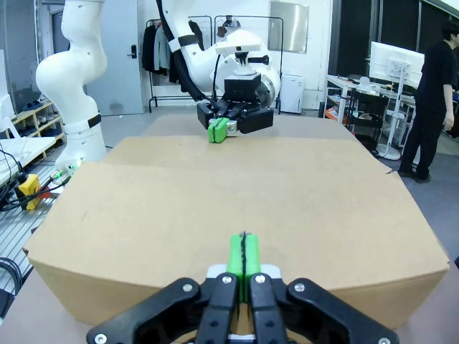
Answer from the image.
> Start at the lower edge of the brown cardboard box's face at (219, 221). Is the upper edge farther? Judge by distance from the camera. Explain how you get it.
Normal (right, down, forward): (0.01, -0.85, -0.52)
Result: yes
